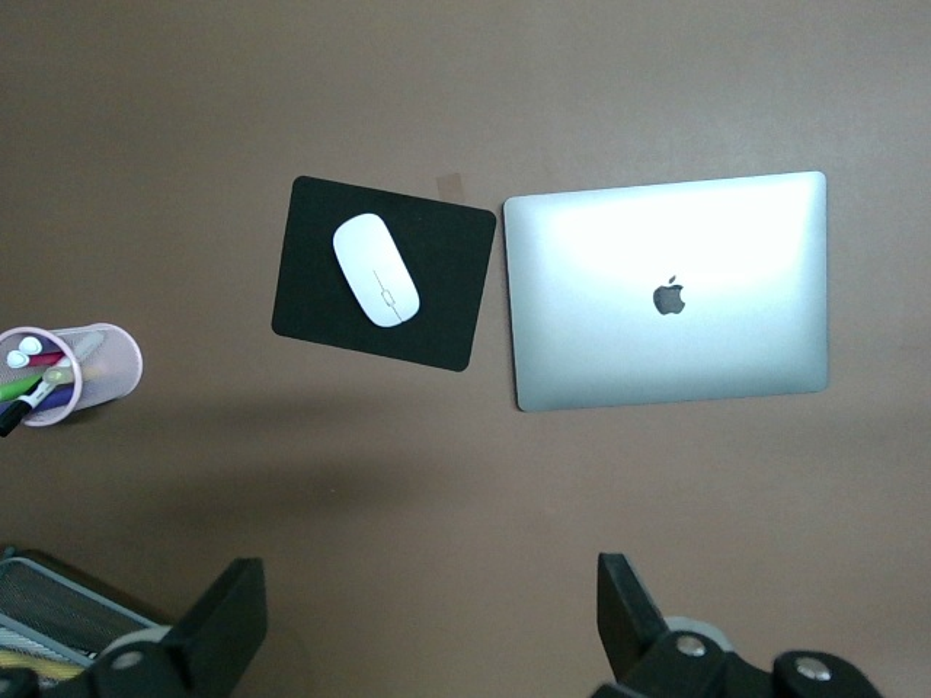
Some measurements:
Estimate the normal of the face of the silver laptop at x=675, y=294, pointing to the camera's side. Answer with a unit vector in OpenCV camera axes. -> (-0.07, 0.11, -0.99)
